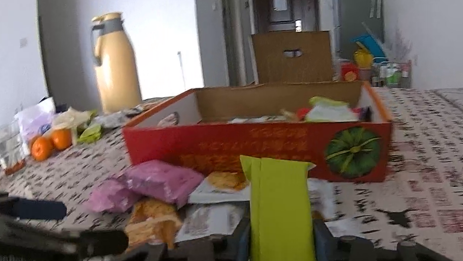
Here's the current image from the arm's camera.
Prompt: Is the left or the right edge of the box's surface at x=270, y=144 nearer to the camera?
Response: The right edge.

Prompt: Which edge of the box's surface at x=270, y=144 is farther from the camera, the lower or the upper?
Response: The lower edge.

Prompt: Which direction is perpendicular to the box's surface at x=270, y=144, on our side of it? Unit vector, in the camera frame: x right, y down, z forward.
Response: (-0.31, 0.40, -0.86)

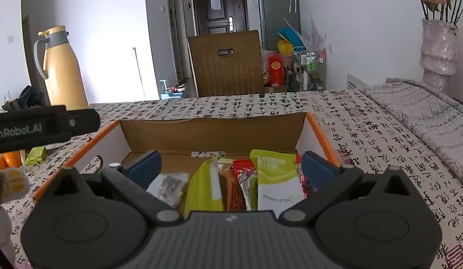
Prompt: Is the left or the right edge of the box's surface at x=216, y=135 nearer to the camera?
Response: The right edge.

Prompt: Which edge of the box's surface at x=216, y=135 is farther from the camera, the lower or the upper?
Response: The lower edge.

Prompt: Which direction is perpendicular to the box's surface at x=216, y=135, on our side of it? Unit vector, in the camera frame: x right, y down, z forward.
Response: (-0.11, 0.49, -0.87)

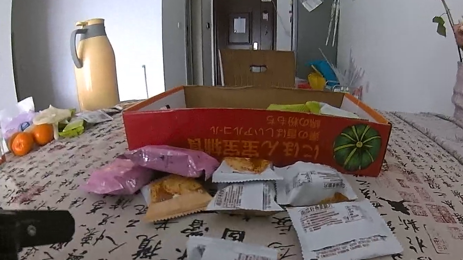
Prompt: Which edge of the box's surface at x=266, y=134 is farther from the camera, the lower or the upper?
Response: The lower edge.

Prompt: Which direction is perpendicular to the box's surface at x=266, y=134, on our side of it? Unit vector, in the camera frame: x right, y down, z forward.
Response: (-0.17, 0.34, -0.93)

